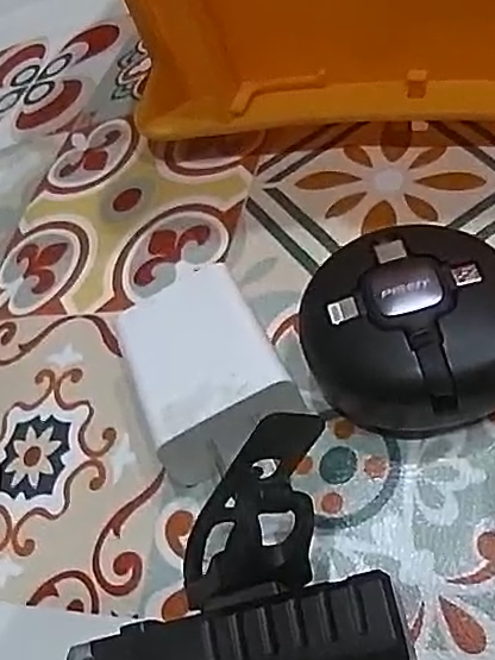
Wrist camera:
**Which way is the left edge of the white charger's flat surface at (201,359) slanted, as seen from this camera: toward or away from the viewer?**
away

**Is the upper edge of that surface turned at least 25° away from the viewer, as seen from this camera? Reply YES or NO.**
YES

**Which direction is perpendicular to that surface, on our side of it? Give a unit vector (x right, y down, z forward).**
(-0.28, -0.59, -0.76)

